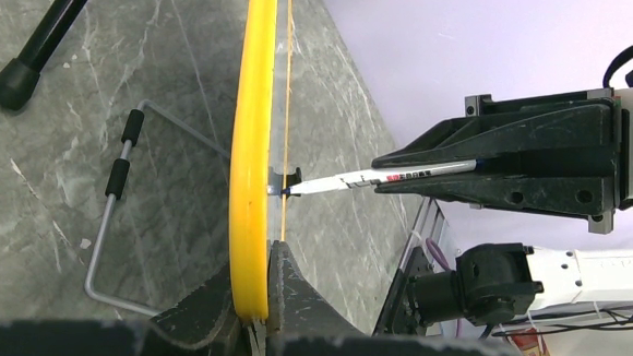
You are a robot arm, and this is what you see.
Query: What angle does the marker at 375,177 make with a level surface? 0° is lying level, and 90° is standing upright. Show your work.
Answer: Ends: right 477,164; left 281,190
Axis, left to right (right, down, forward): (0.98, -0.13, 0.17)
Up: (0.81, -0.34, -0.48)
Result: 48 degrees
